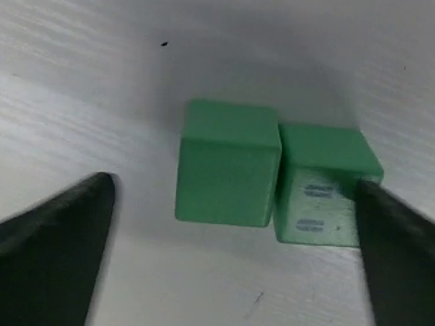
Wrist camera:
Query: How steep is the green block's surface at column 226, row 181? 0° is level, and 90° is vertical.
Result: 3°
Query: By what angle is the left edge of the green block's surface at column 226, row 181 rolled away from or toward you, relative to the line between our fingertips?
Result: toward by 5°
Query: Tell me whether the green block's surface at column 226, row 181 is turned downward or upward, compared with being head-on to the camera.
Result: down
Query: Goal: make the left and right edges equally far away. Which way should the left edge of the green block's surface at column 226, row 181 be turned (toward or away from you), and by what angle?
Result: turn it away from me by 2°
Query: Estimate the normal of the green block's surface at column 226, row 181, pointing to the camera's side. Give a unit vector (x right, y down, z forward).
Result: x=0.01, y=0.44, z=-0.90
